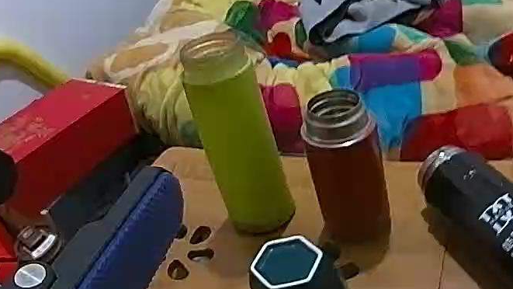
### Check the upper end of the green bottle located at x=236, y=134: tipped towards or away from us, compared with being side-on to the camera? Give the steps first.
Ends: upper x=208, y=34; lower x=268, y=232
Axis, lower to upper (right, down, forward): x=-0.23, y=-0.83, z=-0.51
Result: Towards.

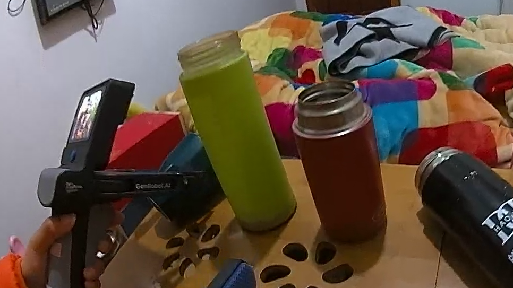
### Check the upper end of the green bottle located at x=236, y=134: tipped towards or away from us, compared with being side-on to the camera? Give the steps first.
Ends: upper x=204, y=38; lower x=276, y=228
Axis, lower to upper (right, down, forward): x=-0.32, y=-0.84, z=-0.43
Result: Towards.

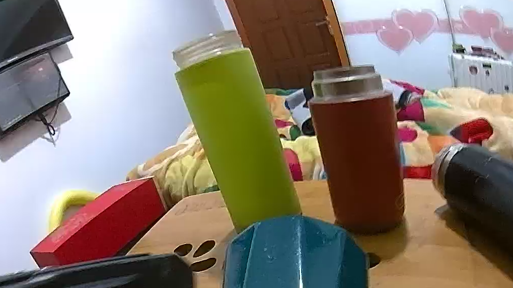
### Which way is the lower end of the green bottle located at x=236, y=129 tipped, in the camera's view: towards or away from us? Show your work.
Ends: lower x=274, y=222; upper x=196, y=40
Axis, upper to lower (right, down, forward): x=0.35, y=0.91, z=0.21
Result: Away.

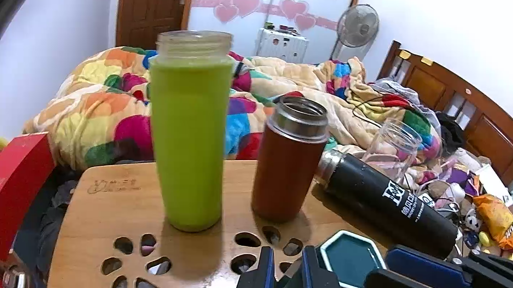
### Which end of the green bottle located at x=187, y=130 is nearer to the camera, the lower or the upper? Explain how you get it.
Ends: upper x=198, y=31; lower x=191, y=231
Axis, lower to upper (right, down, forward): x=0.18, y=-0.85, z=-0.49
Result: Upper.

